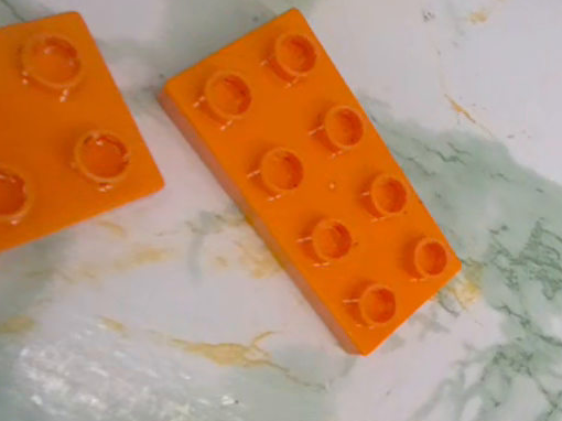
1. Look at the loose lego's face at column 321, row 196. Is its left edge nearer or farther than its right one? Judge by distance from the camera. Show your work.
Normal (right, down, forward): (0.28, -0.12, -0.95)
Result: nearer
